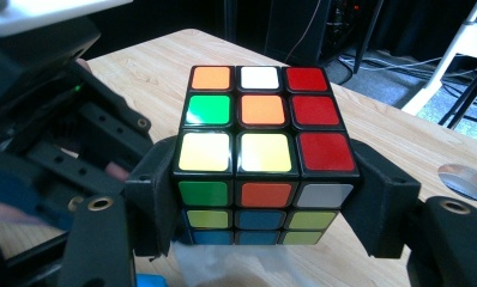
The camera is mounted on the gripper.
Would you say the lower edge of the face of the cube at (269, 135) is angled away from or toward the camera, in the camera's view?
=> Toward
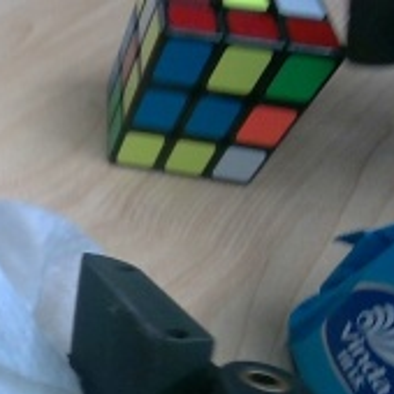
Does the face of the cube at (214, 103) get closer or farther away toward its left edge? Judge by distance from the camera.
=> Closer
